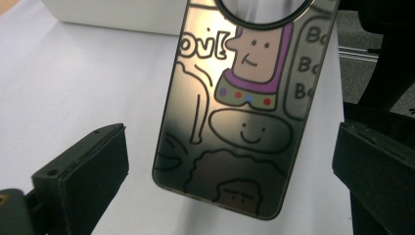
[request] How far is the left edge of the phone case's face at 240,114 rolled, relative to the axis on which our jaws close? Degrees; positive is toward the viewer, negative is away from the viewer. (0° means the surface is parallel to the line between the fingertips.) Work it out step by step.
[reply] Normal (right, down, forward): (-0.20, 0.07, -0.98)
Line between the fingertips: (1.00, 0.00, 0.00)
Result: -11
